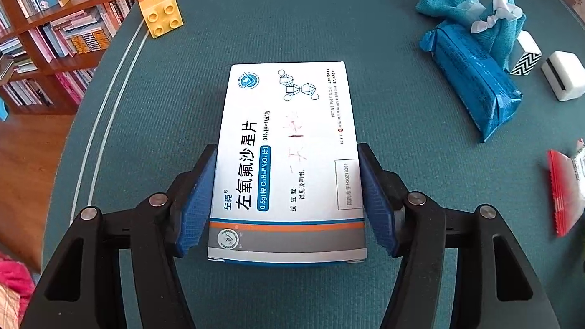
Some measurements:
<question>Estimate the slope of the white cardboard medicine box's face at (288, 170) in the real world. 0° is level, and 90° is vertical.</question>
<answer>1 deg</answer>
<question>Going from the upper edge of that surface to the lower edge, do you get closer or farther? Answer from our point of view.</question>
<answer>Closer</answer>
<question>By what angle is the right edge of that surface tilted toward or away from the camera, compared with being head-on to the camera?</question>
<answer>2 deg toward the camera</answer>
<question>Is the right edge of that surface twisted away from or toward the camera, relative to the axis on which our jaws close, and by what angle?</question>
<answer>2 deg toward the camera</answer>
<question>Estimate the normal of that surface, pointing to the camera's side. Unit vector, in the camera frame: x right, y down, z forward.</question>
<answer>[-0.02, -0.33, -0.94]</answer>
